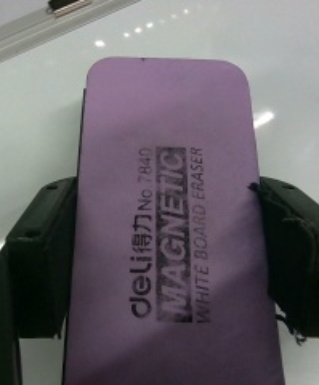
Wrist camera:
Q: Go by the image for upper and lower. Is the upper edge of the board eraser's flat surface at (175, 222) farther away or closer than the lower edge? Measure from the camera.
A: Farther away.
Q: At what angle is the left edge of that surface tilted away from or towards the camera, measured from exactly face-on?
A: 9 degrees towards.
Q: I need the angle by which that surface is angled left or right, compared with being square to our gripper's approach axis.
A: 3 degrees right.
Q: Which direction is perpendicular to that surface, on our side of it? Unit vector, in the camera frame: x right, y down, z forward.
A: [0.11, -0.35, -0.93]
